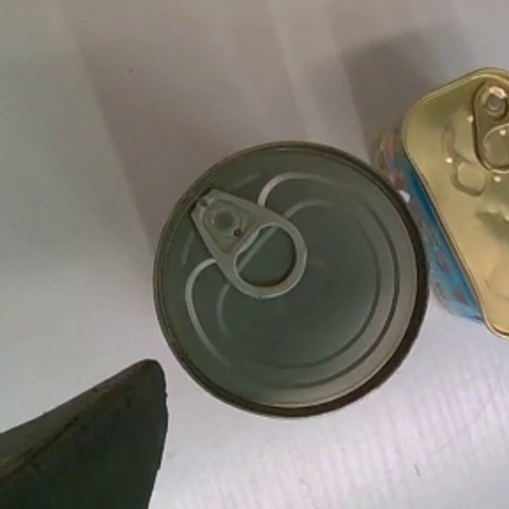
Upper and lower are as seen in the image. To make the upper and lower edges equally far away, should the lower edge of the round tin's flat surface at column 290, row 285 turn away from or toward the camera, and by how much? turn it toward the camera by 4 degrees
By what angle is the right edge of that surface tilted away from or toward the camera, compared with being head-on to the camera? away by 7 degrees
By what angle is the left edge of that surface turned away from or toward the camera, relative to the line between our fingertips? toward by 15 degrees
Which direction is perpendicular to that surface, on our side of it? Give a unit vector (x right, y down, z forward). (0.08, 0.03, -1.00)
